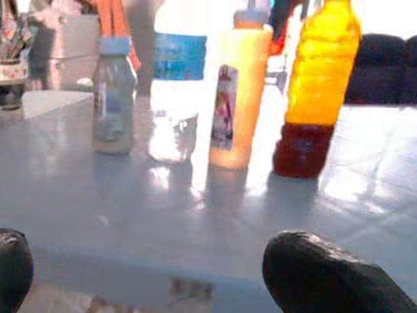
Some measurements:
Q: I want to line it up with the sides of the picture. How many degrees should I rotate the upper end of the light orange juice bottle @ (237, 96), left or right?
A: turn it 8° left
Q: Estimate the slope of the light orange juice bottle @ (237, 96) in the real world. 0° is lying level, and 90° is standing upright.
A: 88°
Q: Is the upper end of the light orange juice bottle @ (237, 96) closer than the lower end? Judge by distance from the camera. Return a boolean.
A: true
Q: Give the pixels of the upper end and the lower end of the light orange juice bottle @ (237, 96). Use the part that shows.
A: (249, 15) and (227, 168)
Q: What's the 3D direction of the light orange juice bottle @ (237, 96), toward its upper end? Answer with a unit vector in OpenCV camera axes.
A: x=0.09, y=-0.95, z=-0.30
